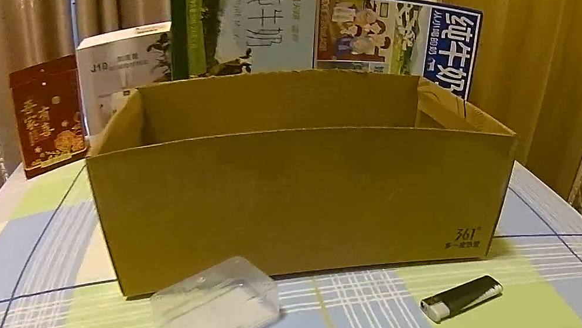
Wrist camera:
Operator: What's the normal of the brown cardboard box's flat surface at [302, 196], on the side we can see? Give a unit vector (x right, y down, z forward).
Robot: (0.16, 0.40, -0.90)
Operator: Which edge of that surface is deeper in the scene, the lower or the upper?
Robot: lower
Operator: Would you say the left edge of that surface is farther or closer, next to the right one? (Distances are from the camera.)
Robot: closer
